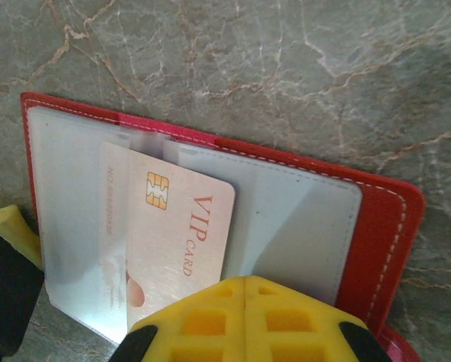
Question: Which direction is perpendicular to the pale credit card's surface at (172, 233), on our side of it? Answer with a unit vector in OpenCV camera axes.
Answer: x=-0.50, y=0.21, z=-0.84

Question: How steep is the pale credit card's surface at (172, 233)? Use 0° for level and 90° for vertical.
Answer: 1 deg

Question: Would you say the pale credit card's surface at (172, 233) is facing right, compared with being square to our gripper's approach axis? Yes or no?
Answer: No

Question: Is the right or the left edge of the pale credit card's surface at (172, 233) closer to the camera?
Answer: The right edge

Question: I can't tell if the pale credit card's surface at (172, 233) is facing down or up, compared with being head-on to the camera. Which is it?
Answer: Down

